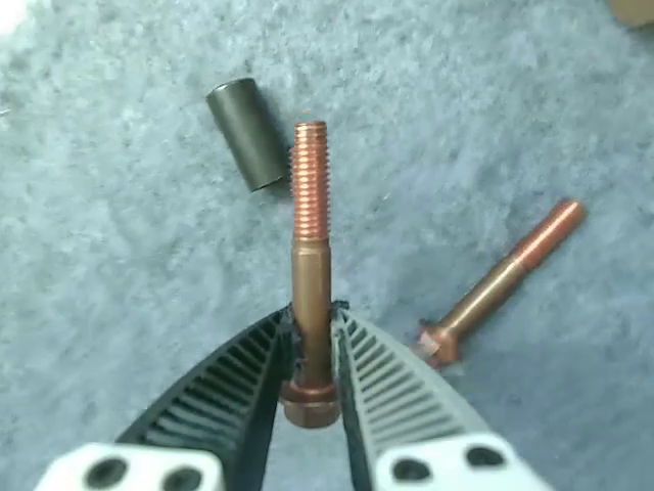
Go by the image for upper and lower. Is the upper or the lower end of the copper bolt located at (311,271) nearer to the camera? upper
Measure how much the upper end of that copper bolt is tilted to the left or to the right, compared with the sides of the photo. 0°
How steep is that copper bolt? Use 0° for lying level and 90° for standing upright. 1°
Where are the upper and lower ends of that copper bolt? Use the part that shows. (310,121) and (312,428)
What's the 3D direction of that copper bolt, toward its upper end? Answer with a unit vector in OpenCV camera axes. (0.00, -0.97, -0.23)
